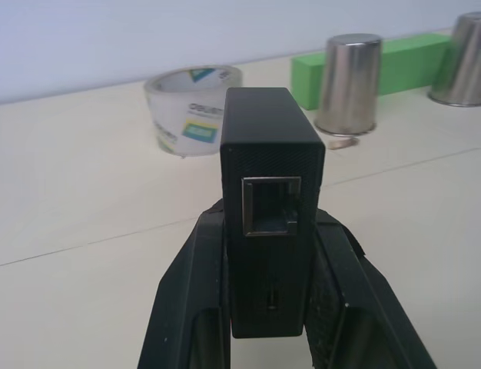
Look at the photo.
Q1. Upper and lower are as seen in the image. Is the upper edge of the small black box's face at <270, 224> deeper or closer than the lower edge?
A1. closer

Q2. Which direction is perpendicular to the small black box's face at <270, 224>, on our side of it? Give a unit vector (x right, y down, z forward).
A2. [0.01, 0.36, -0.93]

